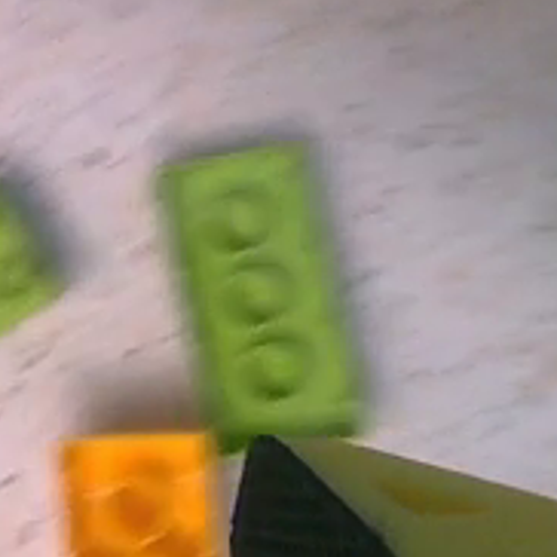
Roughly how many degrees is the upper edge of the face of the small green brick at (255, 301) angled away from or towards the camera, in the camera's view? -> 1 deg towards the camera
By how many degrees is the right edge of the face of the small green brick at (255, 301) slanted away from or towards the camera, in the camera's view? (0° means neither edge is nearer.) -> 0 deg
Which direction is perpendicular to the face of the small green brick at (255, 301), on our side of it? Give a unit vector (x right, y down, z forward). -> x=0.02, y=0.00, z=-1.00
